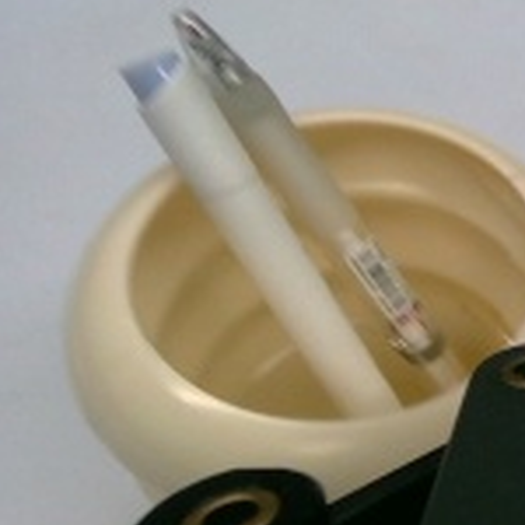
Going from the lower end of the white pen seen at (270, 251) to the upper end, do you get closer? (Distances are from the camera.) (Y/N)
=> Y
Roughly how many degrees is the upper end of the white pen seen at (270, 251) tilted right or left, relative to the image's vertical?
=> 33 degrees left.
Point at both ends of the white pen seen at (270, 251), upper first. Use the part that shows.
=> (146, 59) and (378, 419)
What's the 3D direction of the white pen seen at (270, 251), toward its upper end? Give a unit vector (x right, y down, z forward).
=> (-0.48, -0.85, -0.24)
